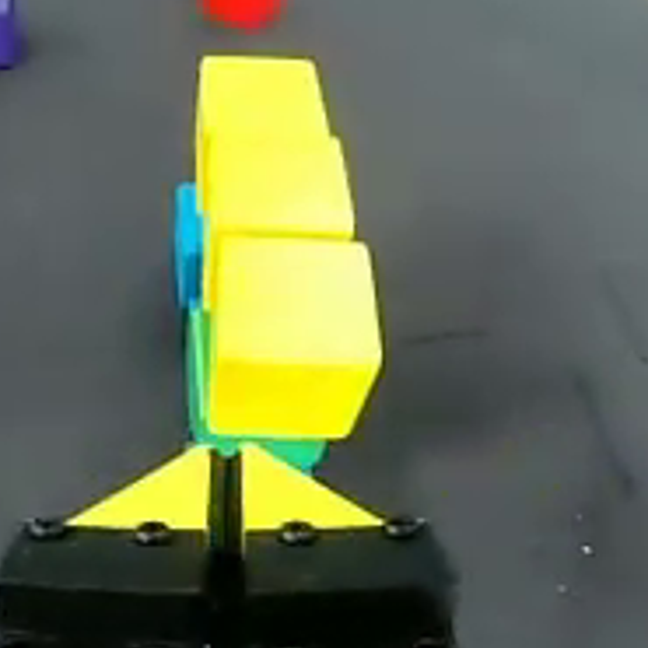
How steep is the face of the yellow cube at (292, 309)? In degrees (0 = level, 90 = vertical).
0°
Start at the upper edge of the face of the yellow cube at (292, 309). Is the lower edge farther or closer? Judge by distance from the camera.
Closer
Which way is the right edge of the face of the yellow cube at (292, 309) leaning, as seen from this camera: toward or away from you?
Away from me
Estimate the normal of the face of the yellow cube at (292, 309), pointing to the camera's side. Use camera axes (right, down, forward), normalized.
[0.16, -0.57, -0.81]
